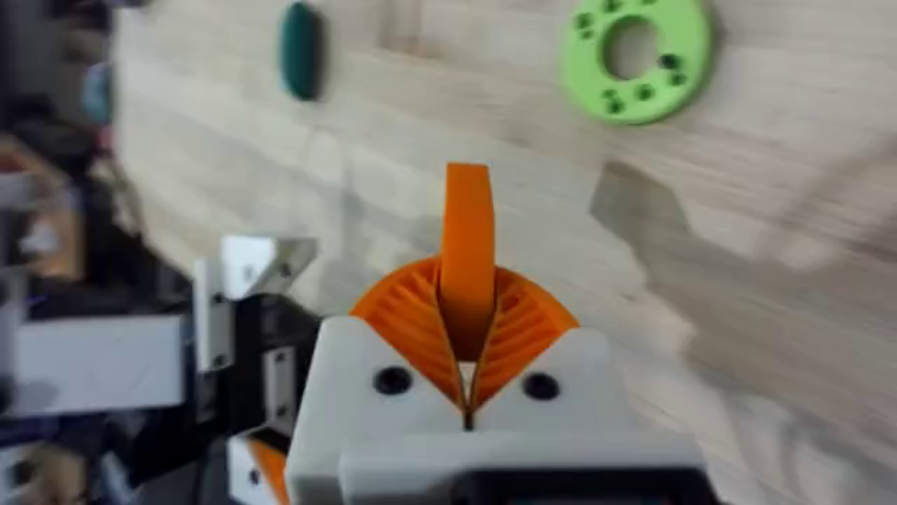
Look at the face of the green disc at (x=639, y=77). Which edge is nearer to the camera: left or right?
right
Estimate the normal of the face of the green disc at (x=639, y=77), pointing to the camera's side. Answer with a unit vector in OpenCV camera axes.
x=-0.60, y=0.11, z=-0.79
